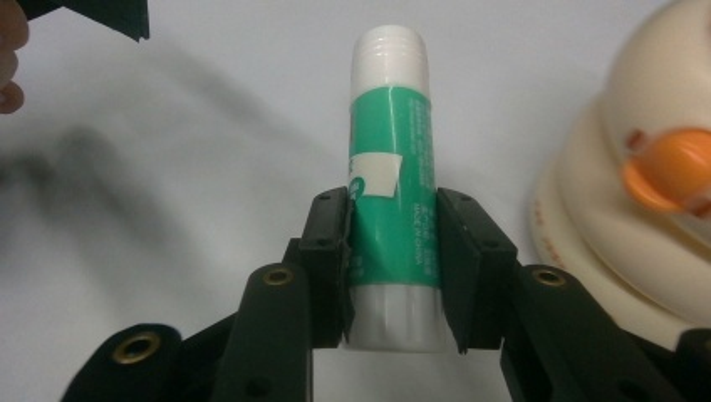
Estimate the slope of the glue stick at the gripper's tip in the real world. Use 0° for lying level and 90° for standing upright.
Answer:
8 degrees
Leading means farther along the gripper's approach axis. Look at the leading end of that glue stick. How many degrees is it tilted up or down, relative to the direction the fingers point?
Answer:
50 degrees up
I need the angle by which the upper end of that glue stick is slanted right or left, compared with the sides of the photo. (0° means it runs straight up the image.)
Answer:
2 degrees left
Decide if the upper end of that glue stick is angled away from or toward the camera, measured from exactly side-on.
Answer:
away
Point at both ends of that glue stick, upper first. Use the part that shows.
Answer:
<387, 25> and <397, 350>
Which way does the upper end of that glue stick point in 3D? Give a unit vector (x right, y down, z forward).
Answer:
[0.01, -0.93, 0.38]
